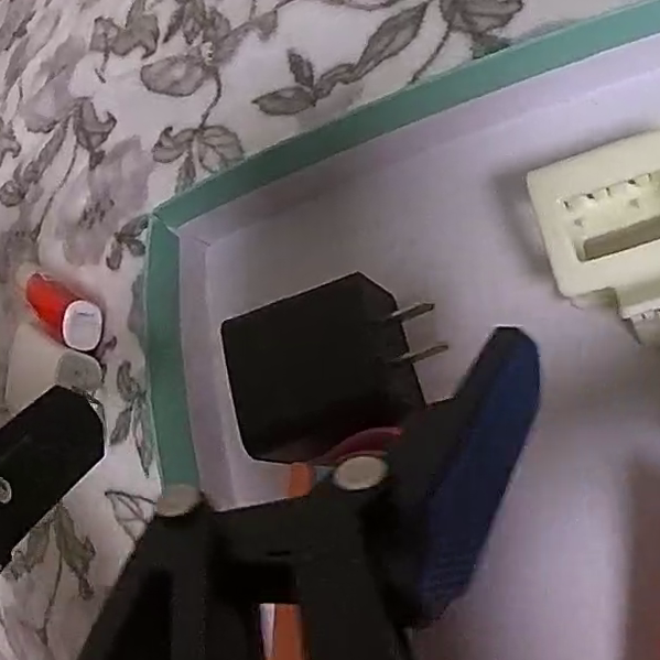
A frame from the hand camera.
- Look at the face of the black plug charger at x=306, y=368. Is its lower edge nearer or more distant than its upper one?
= nearer
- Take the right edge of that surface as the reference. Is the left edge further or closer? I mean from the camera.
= further
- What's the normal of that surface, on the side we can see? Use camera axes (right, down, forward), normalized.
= [-0.48, -0.21, -0.85]
